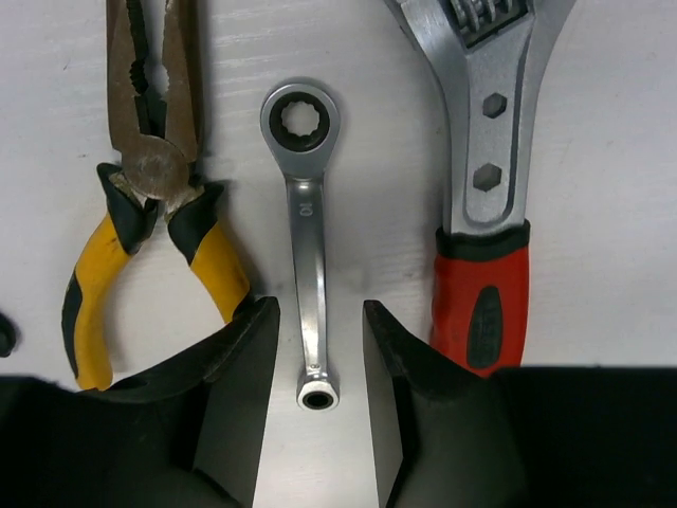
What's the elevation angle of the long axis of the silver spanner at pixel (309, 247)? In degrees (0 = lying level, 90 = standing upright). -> 1°.
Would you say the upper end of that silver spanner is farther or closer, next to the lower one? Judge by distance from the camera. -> Closer.
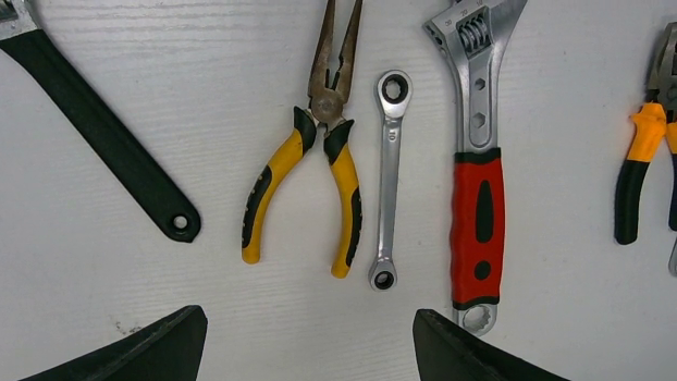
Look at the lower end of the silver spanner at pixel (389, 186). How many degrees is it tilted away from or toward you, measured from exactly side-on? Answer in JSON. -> {"direction": "away", "degrees": 10}
